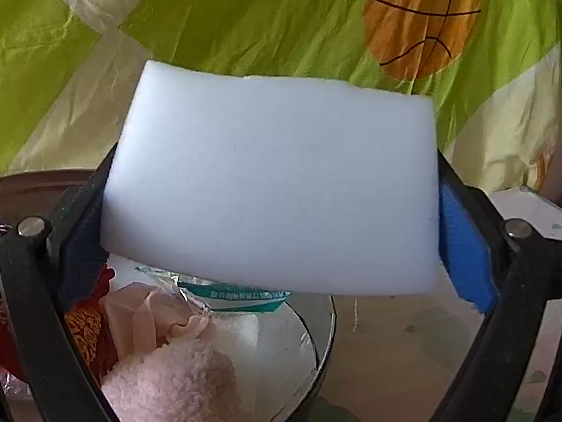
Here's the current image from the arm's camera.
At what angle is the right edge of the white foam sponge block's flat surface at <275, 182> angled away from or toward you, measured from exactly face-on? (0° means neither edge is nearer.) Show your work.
Normal (right, down, forward): x=0.06, y=-0.13, z=-0.99
Result: away by 2 degrees
